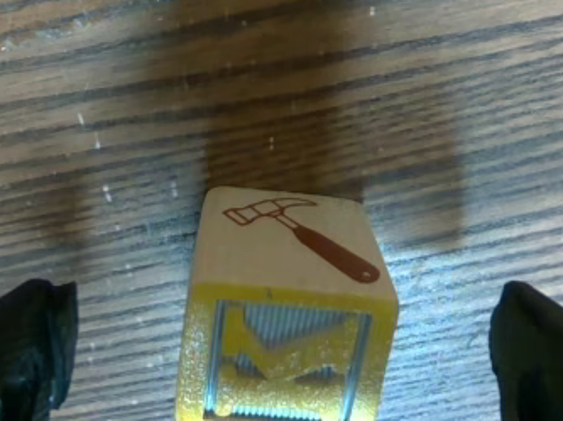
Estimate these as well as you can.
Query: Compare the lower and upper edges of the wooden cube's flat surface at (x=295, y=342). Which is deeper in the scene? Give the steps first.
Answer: Normal (right, down, forward): x=0.03, y=0.41, z=-0.91
Result: the lower edge
